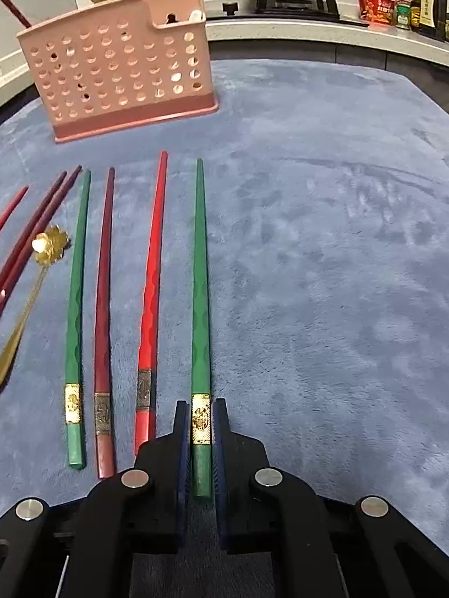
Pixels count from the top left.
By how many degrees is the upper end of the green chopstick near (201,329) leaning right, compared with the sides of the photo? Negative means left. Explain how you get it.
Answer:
Ends: upper (200,159); lower (202,499)
Result: 0
